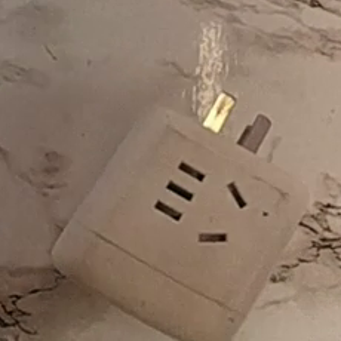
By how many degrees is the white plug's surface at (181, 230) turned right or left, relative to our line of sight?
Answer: 6° right
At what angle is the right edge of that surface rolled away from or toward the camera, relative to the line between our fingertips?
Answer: 5° away from the camera
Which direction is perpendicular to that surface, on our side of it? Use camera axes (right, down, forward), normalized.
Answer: x=0.08, y=-0.12, z=-0.99
